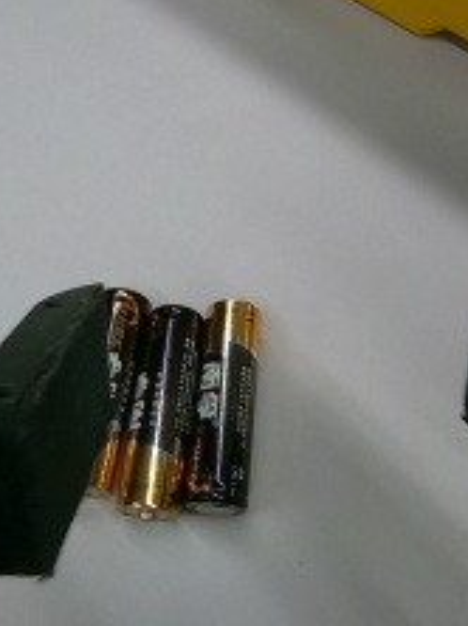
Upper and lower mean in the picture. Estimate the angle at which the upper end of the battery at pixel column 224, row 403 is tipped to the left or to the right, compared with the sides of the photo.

6 degrees right

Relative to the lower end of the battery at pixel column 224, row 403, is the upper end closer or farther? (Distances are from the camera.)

Farther

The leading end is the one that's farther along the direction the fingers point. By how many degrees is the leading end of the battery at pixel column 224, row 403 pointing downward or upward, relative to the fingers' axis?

43 degrees up

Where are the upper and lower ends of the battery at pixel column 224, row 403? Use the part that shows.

column 235, row 300 and column 213, row 513

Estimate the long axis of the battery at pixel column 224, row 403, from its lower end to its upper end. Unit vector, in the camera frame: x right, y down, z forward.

[0.09, -0.89, 0.45]

